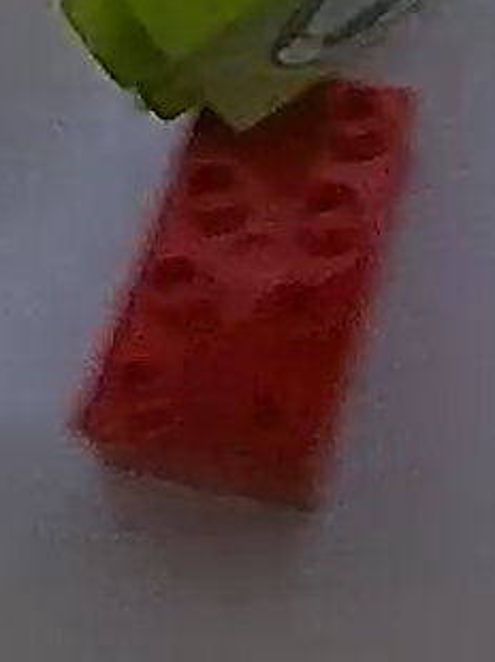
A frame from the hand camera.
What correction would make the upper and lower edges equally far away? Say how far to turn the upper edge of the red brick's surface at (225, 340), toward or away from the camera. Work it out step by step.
Normal (right, down, forward): x=-0.16, y=-0.34, z=-0.93
Result: Turn it 20 degrees toward the camera.

